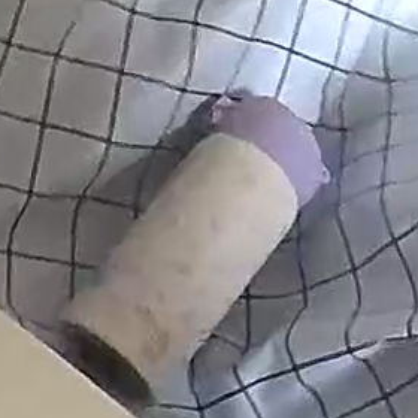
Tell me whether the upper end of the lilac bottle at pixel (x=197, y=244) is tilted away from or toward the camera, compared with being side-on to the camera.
Away from the camera
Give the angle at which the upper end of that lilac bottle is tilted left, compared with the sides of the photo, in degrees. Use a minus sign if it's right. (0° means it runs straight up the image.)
-38
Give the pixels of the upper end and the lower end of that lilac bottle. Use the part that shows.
(x=295, y=117) and (x=95, y=374)
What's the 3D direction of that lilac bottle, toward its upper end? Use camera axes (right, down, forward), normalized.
x=0.55, y=-0.68, z=0.48
